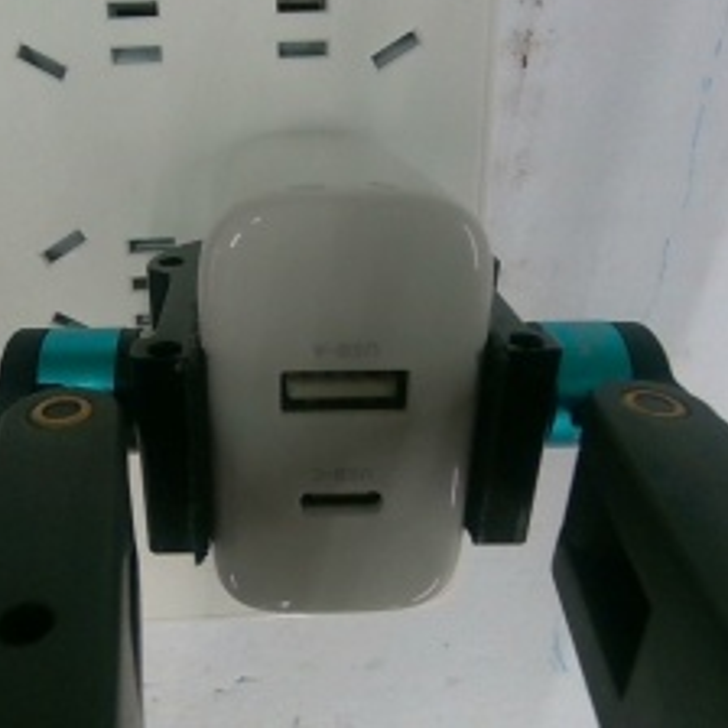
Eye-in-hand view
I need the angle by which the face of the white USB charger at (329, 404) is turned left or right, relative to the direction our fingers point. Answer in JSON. {"direction": "none", "degrees": 0}
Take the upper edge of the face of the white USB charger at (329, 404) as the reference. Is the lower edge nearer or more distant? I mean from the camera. More distant
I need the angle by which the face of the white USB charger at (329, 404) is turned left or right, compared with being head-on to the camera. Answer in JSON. {"direction": "right", "degrees": 6}
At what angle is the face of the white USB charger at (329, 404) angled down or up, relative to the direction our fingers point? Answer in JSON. {"direction": "down", "degrees": 1}
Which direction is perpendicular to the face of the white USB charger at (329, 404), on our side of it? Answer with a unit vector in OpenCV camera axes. x=0.14, y=0.35, z=-0.92
